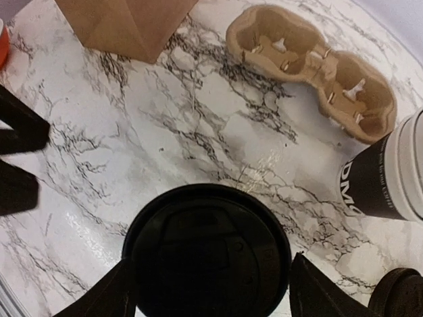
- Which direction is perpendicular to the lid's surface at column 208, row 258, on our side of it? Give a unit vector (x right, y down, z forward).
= (0.00, -0.21, -0.98)
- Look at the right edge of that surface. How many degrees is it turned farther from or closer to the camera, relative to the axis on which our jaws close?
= 0°
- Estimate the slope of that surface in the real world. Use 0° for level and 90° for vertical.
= 2°
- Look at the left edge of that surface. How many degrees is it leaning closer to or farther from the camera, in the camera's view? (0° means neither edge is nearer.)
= farther from the camera by 1°
